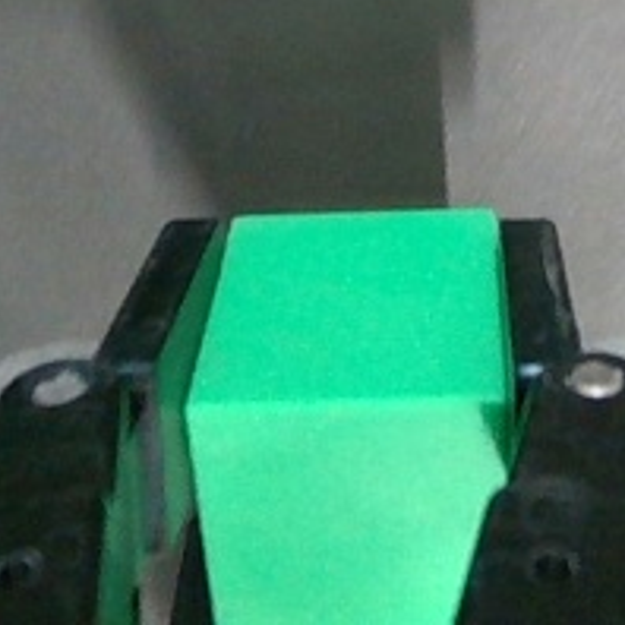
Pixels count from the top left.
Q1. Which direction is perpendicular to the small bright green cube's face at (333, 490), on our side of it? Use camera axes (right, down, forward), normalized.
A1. x=-0.08, y=0.59, z=-0.81

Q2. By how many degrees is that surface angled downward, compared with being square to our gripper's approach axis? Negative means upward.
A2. 11

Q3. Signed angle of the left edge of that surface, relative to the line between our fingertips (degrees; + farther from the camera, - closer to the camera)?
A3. 0

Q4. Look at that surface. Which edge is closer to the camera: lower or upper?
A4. Upper.

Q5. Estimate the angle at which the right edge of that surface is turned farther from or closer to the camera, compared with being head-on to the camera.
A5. Closer by 5 degrees.

